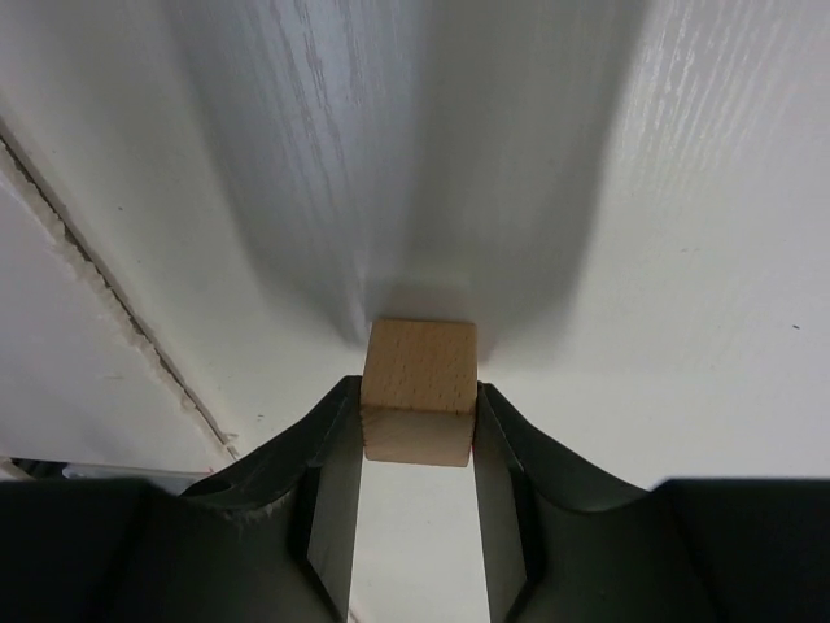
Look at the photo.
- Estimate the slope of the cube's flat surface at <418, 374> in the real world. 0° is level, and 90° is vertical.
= 86°
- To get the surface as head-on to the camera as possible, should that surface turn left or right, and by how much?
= Turn it left by 1°
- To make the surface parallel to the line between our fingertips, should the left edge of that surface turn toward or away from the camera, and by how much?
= Turn it away from the camera by 1°
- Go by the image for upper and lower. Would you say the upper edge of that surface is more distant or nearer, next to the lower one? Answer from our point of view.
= More distant
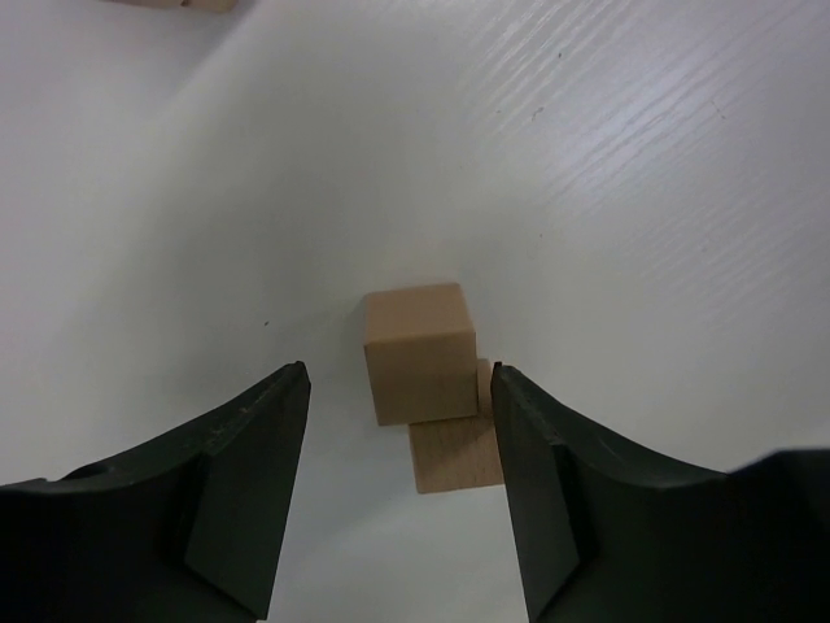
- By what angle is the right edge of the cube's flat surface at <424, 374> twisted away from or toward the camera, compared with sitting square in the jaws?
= Away by 2°
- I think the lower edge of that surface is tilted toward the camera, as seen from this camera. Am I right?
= No
